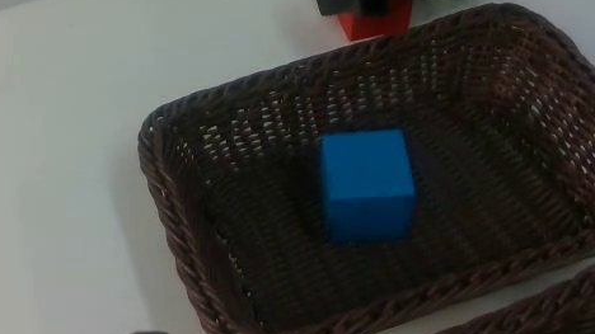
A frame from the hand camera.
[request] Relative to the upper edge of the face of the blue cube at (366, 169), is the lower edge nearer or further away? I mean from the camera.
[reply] Nearer.
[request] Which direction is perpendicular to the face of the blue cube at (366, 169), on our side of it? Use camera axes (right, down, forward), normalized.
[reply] x=0.01, y=-0.58, z=-0.82
